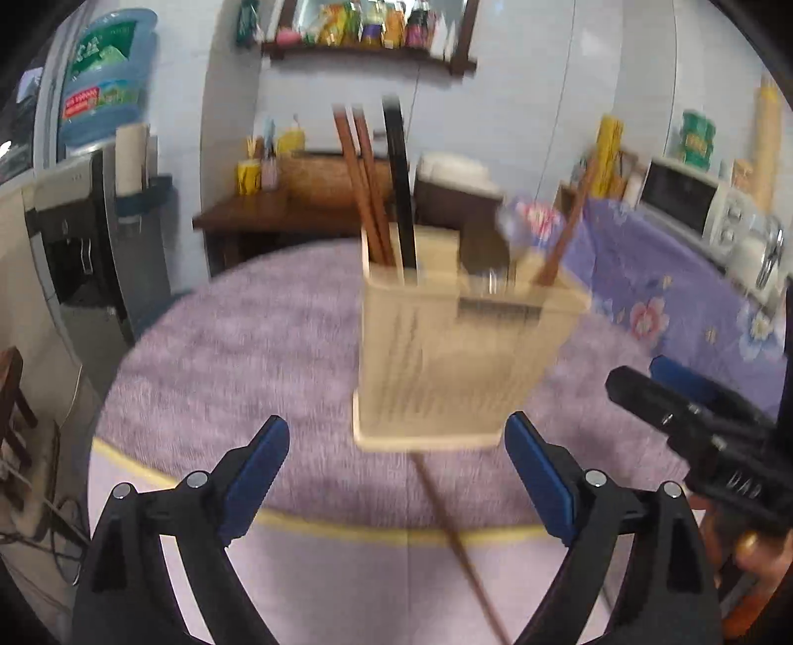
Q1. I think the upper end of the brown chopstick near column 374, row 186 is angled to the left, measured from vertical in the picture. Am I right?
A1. Yes

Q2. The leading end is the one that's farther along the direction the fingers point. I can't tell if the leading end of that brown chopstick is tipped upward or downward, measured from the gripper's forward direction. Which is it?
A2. Down

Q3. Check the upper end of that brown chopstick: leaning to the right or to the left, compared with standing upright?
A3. Left

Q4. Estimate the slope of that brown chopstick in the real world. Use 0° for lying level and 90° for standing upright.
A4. 69°

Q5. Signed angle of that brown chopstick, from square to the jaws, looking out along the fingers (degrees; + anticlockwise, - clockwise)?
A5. 12

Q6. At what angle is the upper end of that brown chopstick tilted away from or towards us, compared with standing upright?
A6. 8° away

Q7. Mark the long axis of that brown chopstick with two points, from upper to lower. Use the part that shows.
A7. column 357, row 107 and column 391, row 266

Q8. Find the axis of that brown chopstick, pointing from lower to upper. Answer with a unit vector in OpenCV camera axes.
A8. [-0.19, -0.86, -0.47]

